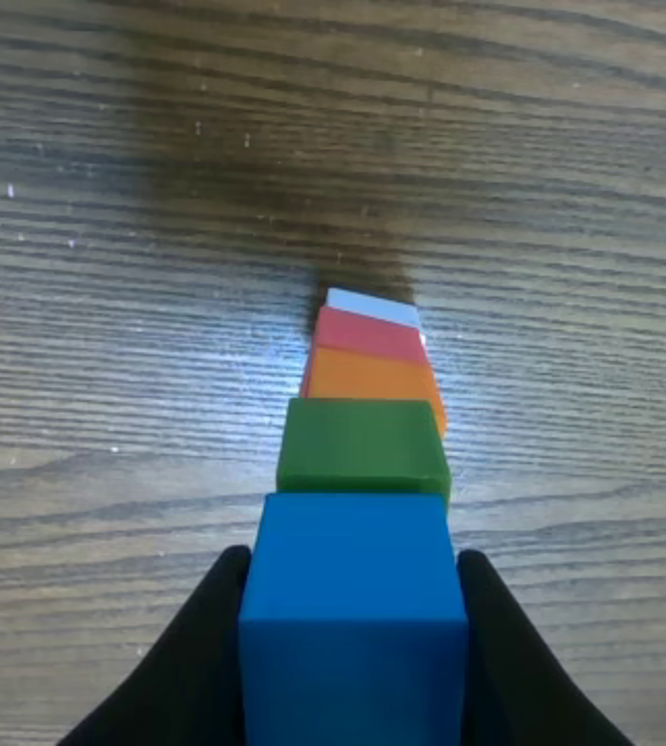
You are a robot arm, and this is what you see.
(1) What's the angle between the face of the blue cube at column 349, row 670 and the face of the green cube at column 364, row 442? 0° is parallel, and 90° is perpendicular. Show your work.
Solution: Normal (right, down, forward): [-0.01, 0.27, -0.96]
Other normal: [0.02, -0.88, -0.47]
Result: 78 deg
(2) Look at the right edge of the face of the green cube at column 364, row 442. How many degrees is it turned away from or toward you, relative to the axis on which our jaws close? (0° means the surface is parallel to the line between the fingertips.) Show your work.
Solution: Normal (right, down, forward): [0.02, -0.88, -0.47]
Line between the fingertips: [1.00, 0.02, -0.03]
Result: away from me by 1 deg
